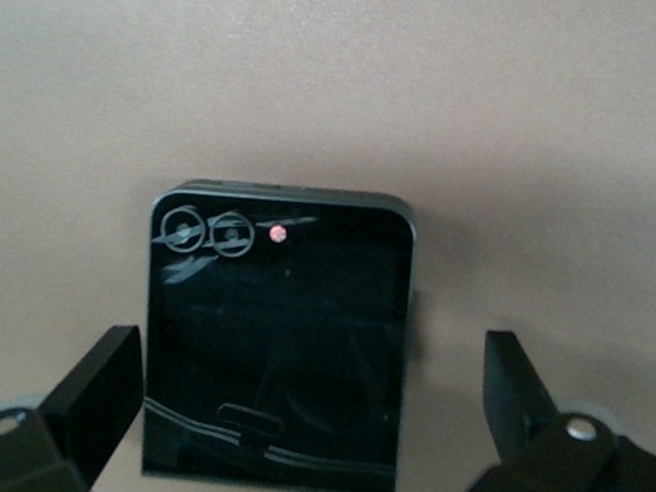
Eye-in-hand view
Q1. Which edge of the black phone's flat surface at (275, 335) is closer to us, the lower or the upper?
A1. Upper.

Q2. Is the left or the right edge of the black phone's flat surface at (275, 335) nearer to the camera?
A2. Right.

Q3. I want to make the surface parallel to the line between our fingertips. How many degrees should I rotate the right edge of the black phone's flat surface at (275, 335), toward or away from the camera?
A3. Turn it away from the camera by 4°.

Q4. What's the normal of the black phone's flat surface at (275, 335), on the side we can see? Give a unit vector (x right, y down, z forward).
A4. x=-0.11, y=0.26, z=-0.96

